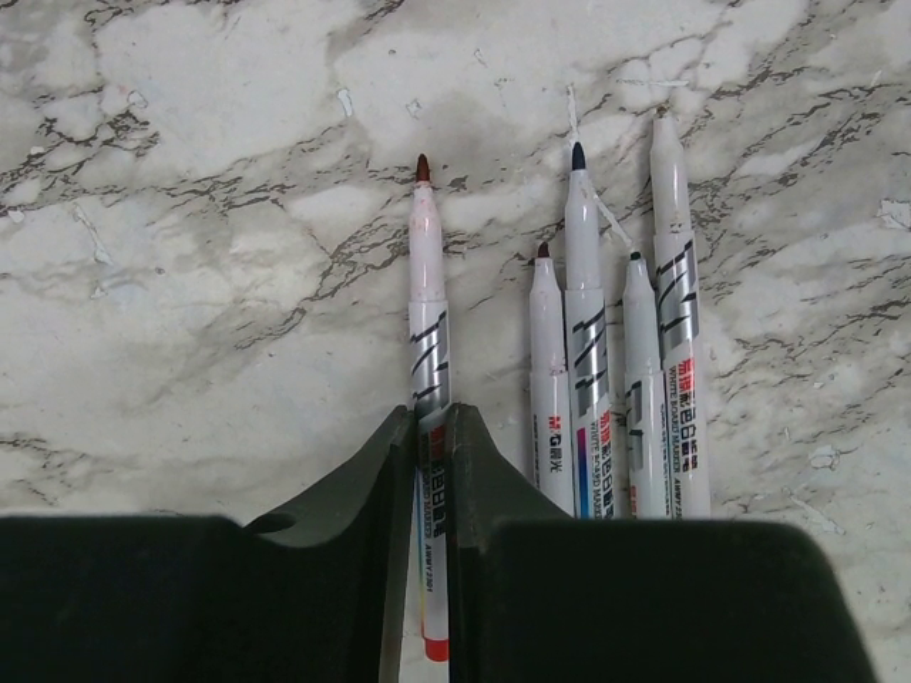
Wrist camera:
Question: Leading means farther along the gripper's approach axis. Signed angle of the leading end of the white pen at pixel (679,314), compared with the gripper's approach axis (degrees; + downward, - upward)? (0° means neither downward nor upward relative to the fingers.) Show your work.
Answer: Ends: upper (664,108); lower (693,517)
Axis, lower to upper (right, down, forward): [-0.12, -0.99, -0.11]
Fingers: [0.00, -0.76, 0.65]
Result: -47

